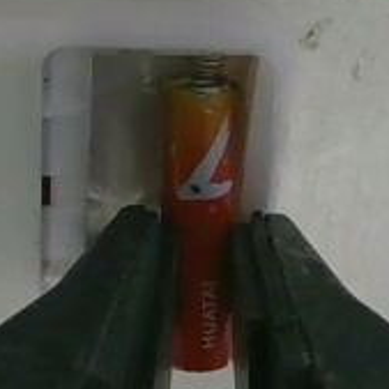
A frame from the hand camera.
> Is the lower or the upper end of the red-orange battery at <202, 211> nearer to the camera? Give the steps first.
Ends: lower <201, 371>; upper <203, 56>
Axis, upper to lower (right, down, forward): (0.00, 0.90, 0.44)
Result: Upper.
